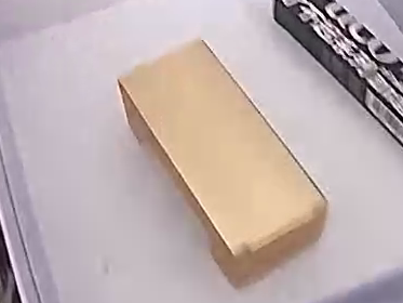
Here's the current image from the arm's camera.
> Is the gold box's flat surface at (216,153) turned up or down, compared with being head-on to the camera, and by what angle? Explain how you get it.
Normal (right, down, forward): [-0.03, -0.54, -0.84]
Result: 32 deg up.
